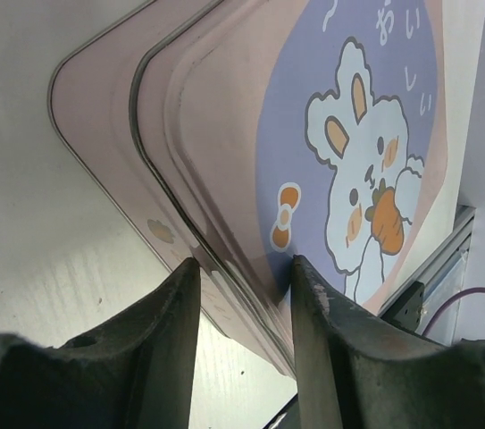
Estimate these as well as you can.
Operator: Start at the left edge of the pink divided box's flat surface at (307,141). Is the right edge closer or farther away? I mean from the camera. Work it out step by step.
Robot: Normal (right, down, forward): [0.72, 0.22, -0.66]
Result: farther away
